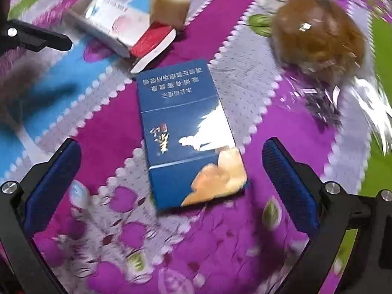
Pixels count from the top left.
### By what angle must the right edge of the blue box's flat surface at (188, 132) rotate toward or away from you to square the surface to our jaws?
turn it 6° away from me

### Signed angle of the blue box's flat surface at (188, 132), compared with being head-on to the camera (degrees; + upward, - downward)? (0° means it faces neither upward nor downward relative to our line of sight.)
25

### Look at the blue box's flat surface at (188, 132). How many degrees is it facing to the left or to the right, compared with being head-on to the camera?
3° to the left

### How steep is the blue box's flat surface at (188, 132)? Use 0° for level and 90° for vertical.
1°

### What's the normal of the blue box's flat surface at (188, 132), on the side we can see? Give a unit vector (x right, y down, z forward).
x=-0.02, y=-0.36, z=-0.93

